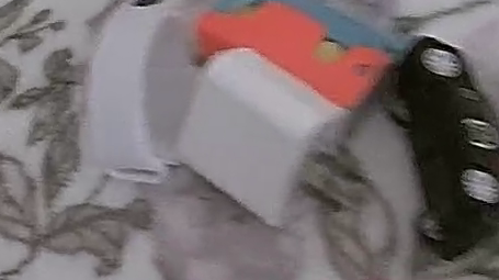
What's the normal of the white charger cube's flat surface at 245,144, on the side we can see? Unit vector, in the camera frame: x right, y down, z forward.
x=-0.53, y=0.22, z=-0.82
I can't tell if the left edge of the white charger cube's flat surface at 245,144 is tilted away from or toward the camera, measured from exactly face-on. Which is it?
away
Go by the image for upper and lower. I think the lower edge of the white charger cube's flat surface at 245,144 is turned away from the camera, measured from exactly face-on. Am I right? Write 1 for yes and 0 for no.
1
